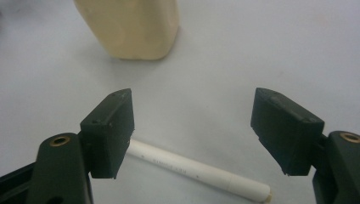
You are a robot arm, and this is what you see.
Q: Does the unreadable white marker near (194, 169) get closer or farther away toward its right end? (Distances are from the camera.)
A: closer
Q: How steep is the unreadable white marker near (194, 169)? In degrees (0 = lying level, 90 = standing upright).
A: 1°
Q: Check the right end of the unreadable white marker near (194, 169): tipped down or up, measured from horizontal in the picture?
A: down
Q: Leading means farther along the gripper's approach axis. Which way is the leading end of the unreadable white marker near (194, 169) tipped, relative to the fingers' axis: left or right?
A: left
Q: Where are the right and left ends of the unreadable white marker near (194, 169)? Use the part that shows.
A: (270, 197) and (128, 144)
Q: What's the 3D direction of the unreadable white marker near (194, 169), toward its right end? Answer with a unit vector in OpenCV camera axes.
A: [0.92, 0.24, -0.31]
